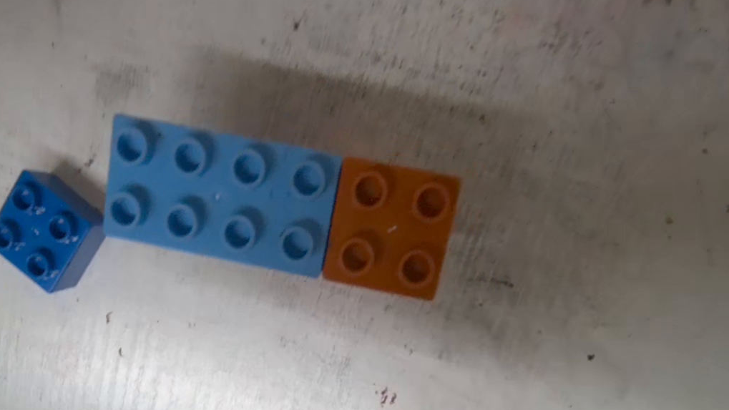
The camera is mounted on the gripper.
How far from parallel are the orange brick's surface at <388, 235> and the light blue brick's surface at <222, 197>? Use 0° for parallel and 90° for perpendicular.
2 degrees
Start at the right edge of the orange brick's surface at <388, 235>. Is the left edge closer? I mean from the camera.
yes
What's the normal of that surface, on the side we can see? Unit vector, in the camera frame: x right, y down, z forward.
[0.11, -0.02, -0.99]
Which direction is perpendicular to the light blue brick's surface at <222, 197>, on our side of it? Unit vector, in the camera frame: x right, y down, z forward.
[0.11, 0.00, -0.99]
